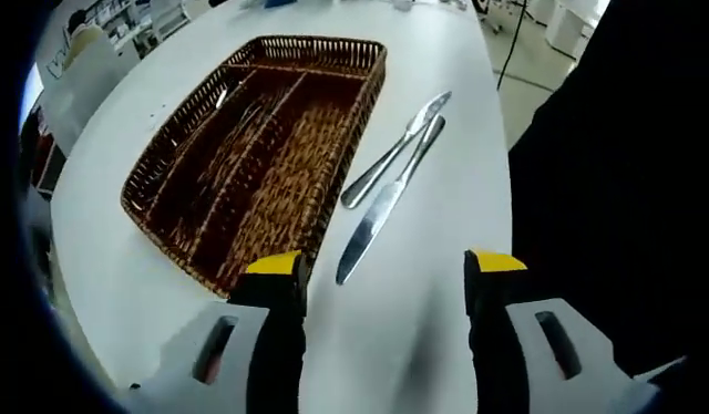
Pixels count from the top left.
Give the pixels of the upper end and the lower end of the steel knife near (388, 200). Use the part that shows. (441, 116) and (332, 280)
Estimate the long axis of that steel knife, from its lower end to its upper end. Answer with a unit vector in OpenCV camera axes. x=0.57, y=-0.77, z=0.30
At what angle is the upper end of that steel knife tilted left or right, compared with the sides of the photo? Right by 34 degrees
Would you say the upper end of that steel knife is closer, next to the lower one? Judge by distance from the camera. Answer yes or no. No
